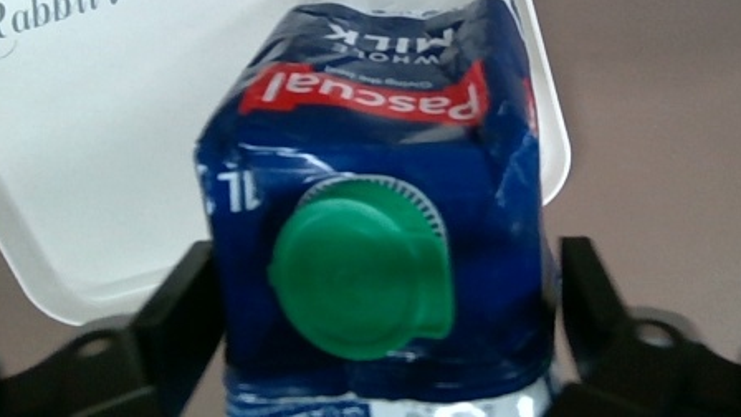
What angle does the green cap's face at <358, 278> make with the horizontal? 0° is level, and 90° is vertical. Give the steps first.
Normal (right, down, forward): [-0.16, 0.43, -0.89]
Up: [-0.07, 0.52, -0.85]
Result: 7 degrees

